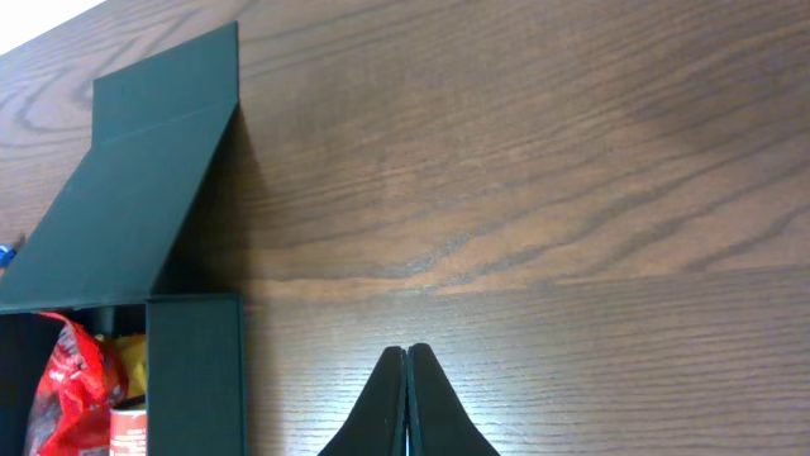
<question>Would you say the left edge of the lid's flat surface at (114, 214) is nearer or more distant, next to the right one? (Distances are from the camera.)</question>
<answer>more distant</answer>
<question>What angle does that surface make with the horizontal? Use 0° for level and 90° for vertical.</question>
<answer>26 degrees</answer>
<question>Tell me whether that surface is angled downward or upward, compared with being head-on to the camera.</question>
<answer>upward</answer>
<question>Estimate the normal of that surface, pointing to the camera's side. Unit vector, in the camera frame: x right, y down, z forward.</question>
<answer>[-0.37, -0.52, -0.77]</answer>
